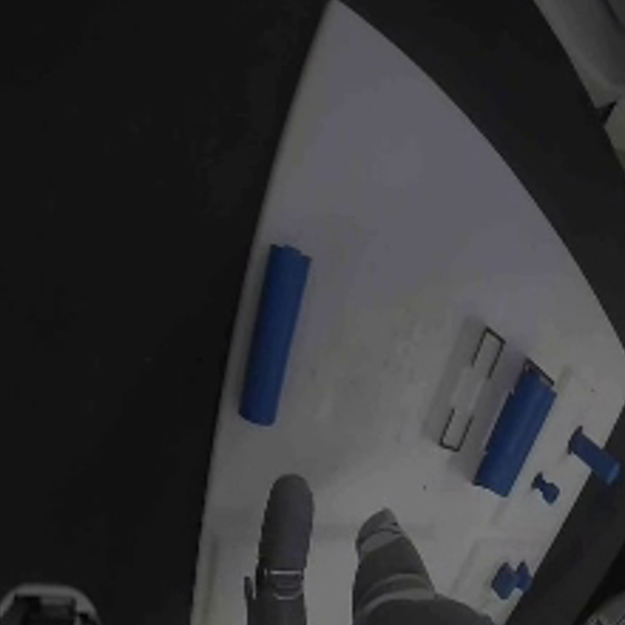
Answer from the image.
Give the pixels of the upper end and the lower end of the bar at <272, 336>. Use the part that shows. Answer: <292, 247> and <255, 424>
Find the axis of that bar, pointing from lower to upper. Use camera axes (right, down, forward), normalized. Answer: x=0.28, y=-0.96, z=-0.05
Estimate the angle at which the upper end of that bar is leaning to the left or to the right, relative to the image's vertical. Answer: 12° right.
